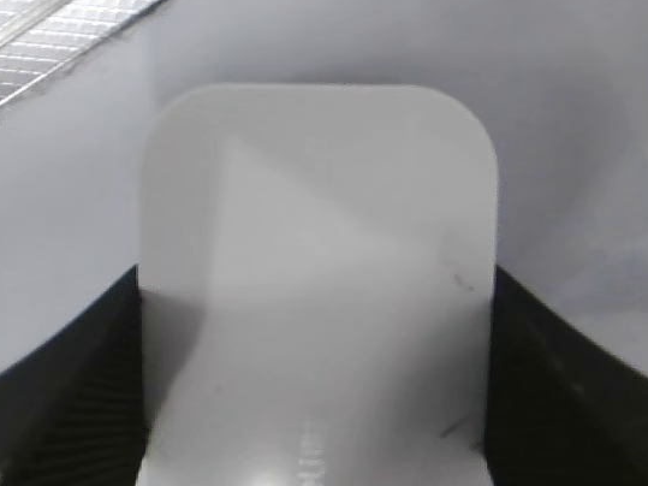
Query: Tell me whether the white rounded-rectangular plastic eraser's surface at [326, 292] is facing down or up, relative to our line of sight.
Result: Down
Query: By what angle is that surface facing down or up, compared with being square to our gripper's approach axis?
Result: 21° up
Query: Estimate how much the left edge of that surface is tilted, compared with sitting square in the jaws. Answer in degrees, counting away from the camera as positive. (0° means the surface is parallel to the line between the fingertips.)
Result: 3
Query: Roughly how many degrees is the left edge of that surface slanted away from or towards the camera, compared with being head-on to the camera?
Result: 1° away from the camera
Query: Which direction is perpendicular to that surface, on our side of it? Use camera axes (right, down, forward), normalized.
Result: [-0.02, 0.17, -0.99]
